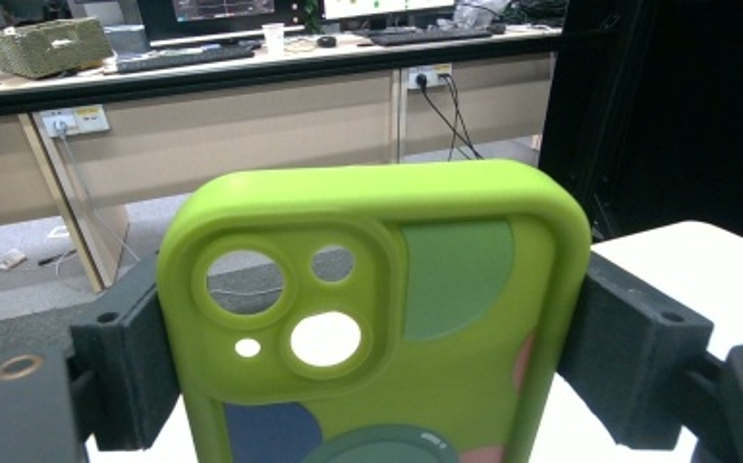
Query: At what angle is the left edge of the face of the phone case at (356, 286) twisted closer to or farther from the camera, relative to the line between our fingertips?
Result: 5 degrees closer to the camera
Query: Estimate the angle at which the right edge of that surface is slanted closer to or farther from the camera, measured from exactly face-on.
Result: 9 degrees farther from the camera
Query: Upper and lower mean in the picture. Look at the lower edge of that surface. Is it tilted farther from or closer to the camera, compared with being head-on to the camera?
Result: farther from the camera
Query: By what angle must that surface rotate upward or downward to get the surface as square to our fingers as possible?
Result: turn it 4 degrees upward
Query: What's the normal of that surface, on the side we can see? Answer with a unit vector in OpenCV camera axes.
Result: x=0.17, y=0.36, z=-0.92
